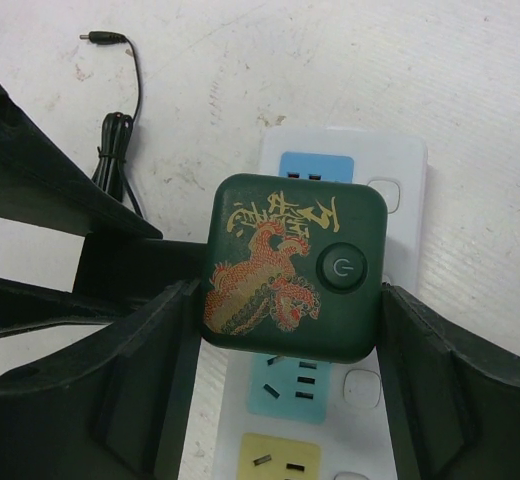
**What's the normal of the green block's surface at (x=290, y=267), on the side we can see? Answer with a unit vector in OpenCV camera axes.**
(-0.16, -0.14, -0.98)

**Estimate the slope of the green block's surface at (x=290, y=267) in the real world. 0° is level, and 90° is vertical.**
13°

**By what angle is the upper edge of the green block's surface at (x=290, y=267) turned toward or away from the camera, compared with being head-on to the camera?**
Away by 4°

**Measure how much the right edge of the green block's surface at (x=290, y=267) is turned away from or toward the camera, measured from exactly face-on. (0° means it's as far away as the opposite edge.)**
Toward by 5°

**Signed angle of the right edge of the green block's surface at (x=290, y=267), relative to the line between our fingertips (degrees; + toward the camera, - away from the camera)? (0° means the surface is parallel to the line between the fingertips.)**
5

